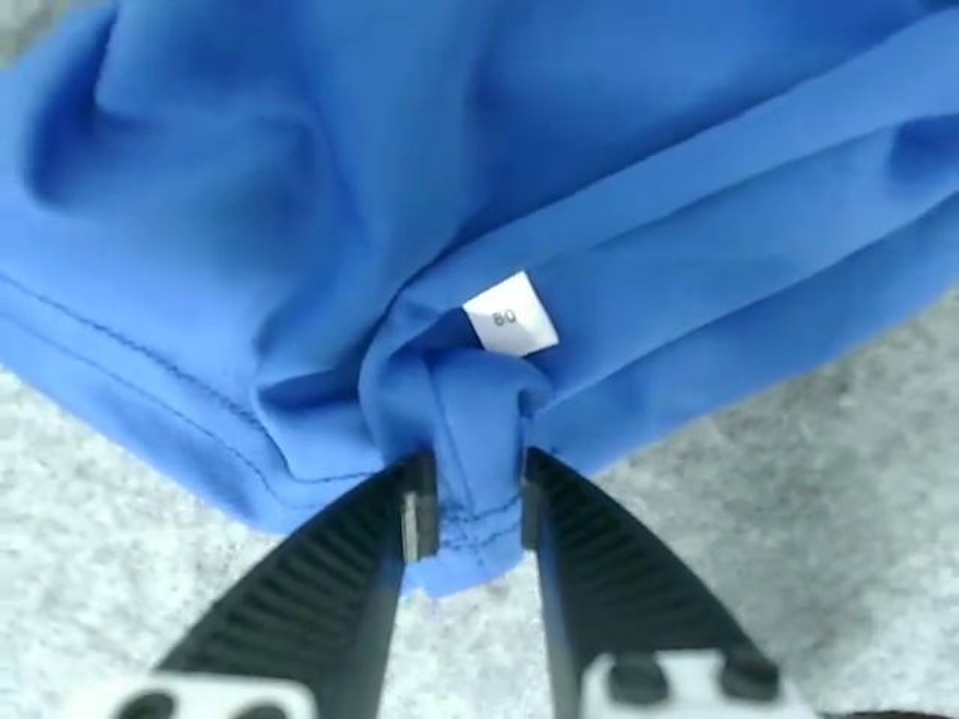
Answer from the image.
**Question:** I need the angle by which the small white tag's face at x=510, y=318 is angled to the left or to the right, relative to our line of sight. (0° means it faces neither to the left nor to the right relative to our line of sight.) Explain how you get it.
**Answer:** Normal (right, down, forward): [0.01, 0.42, -0.91]
Result: 3° to the right

